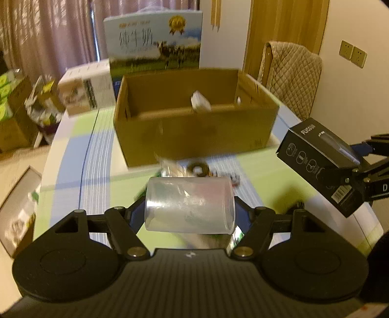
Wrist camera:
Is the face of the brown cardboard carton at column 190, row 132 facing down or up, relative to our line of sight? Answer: down
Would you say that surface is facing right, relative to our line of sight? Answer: yes
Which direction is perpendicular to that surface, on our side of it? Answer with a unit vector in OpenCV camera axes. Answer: [0.23, 0.75, -0.62]
